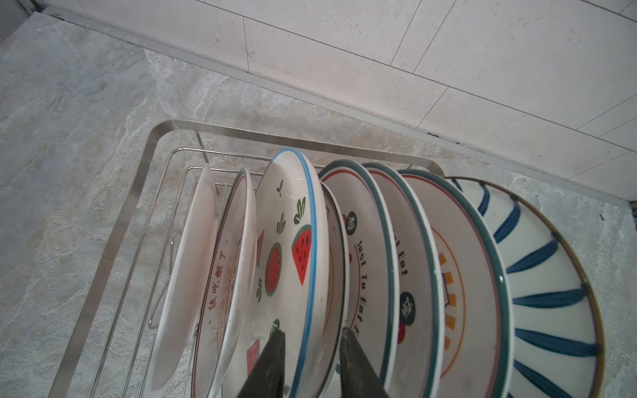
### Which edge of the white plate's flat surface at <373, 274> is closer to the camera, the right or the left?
the right edge

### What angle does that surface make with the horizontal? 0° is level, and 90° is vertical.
79 deg

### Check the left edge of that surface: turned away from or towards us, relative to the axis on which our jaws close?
away from us

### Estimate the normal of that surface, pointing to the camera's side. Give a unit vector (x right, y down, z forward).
(-0.93, -0.20, -0.31)

